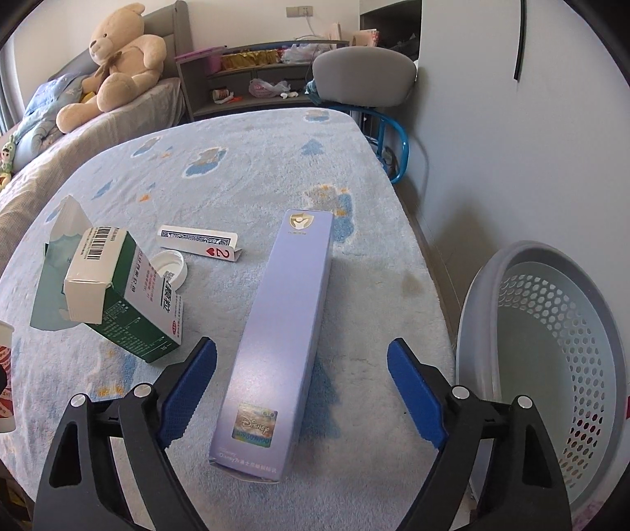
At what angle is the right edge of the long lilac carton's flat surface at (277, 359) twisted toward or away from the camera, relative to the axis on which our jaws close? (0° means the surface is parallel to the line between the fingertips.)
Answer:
Toward by 3 deg
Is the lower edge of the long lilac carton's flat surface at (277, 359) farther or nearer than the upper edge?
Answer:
Nearer
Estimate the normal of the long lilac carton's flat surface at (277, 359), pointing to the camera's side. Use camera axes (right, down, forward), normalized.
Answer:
[-0.01, -0.63, -0.77]
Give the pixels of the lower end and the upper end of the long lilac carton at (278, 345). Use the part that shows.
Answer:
(247, 481) and (311, 207)
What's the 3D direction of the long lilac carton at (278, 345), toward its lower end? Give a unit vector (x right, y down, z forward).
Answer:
[-0.14, 0.77, -0.63]
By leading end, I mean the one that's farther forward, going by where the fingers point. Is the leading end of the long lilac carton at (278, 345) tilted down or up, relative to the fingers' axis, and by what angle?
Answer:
Up by 38 deg
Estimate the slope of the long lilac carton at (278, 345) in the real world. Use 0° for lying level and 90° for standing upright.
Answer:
0 deg
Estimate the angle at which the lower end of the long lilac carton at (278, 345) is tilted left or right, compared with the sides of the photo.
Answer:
Left by 13 deg
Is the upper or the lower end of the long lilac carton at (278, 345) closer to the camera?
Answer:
Lower
